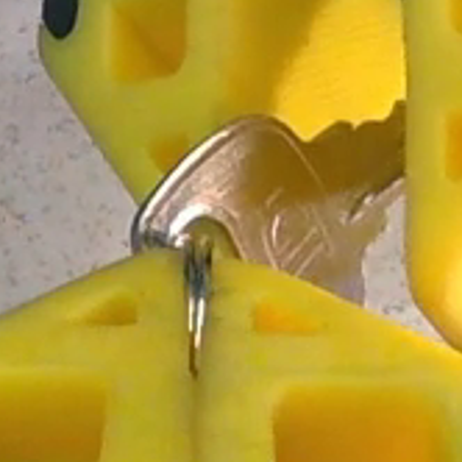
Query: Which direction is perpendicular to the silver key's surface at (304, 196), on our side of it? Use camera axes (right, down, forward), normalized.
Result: [0.84, -0.04, -0.55]
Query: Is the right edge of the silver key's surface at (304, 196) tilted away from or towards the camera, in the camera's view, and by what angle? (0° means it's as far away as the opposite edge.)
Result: away from the camera by 61 degrees
